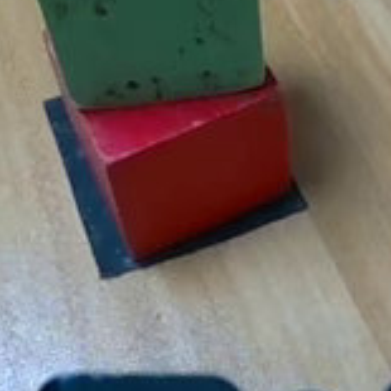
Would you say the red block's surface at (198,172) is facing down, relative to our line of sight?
Yes
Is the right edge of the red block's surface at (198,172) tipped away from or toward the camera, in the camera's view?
Away
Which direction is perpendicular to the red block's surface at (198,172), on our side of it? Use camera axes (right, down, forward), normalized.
(0.40, 0.74, -0.54)
